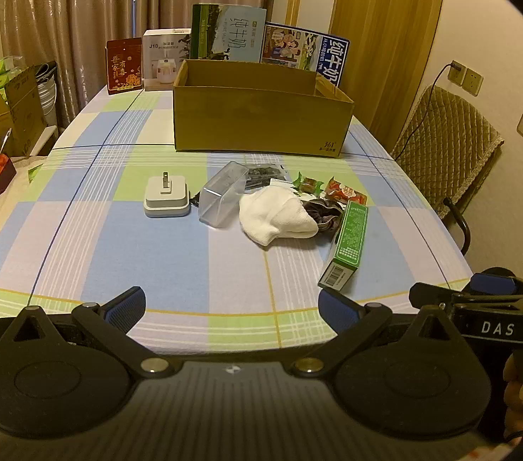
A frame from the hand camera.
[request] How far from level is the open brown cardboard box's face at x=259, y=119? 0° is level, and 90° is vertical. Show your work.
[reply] Normal (right, down, forward): x=0.15, y=0.77, z=-0.62
Up: x=0.17, y=-0.67, z=-0.72
Result: 88 deg
